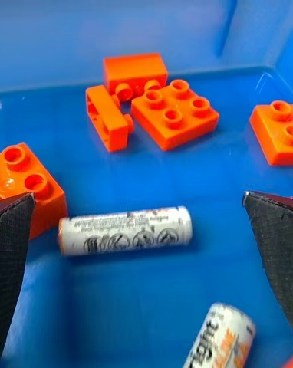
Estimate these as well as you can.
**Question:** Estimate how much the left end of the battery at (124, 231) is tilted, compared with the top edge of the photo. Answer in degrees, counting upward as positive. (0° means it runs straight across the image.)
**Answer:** -8

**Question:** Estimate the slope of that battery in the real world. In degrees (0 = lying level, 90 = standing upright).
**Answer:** 1 degree

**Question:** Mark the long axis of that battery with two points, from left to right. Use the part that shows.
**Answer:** (58, 240) and (191, 222)

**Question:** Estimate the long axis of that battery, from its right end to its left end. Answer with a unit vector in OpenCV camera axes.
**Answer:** (-0.97, 0.12, -0.22)

